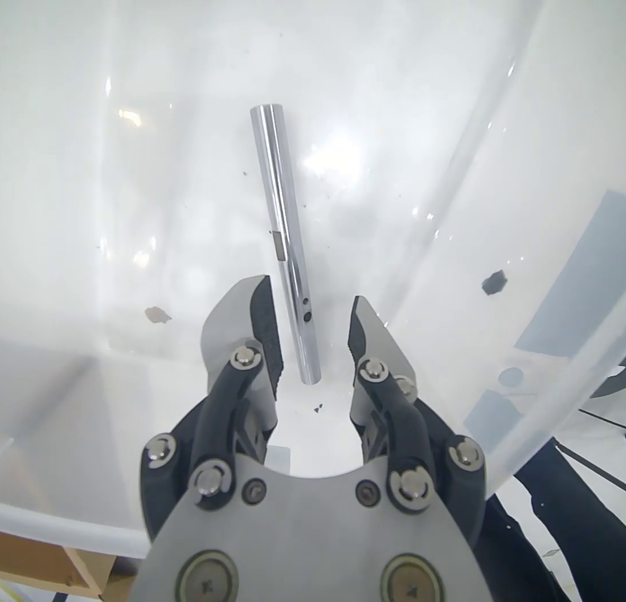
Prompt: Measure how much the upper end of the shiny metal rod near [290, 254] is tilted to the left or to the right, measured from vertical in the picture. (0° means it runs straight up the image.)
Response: To the left by 10 degrees.

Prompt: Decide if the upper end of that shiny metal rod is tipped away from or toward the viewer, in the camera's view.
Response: Toward the viewer.

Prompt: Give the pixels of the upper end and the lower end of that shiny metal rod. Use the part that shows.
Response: [265, 104] and [312, 384]

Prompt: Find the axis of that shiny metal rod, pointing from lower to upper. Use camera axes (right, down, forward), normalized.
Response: x=-0.14, y=-0.91, z=-0.40

